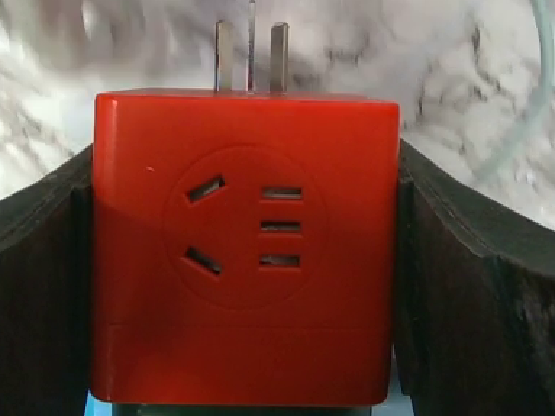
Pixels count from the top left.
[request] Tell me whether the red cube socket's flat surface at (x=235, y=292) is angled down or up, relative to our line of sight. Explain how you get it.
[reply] Normal (right, down, forward): (0.04, 0.18, -0.98)
Result: down
